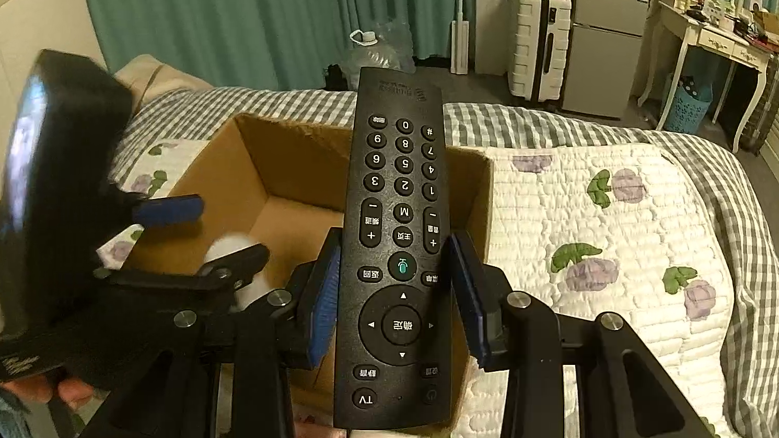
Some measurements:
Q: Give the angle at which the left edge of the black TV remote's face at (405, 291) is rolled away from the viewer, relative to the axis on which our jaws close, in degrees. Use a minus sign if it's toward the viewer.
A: -17
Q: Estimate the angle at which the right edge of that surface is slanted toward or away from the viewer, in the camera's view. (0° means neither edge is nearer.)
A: 18° away from the viewer.
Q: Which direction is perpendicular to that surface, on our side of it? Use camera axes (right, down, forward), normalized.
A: [0.27, -0.29, -0.92]
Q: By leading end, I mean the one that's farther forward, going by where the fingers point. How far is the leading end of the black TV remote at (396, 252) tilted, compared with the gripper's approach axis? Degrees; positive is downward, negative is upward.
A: -46
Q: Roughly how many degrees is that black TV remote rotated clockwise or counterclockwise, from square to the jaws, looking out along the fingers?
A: 2° clockwise.
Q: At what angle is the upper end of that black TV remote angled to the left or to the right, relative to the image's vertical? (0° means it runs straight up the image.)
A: 2° to the right.
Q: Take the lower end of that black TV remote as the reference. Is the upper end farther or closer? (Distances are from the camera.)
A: Farther.
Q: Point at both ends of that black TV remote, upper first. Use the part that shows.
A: (402, 69) and (390, 431)
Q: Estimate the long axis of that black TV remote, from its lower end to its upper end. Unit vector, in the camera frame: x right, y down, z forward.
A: [0.04, -0.95, 0.31]
